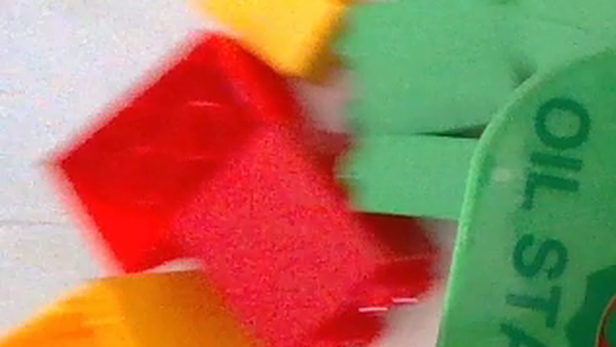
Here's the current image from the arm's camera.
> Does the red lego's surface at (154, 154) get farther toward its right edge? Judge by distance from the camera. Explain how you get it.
Normal (right, down, forward): (-0.53, -0.03, -0.85)
Result: no
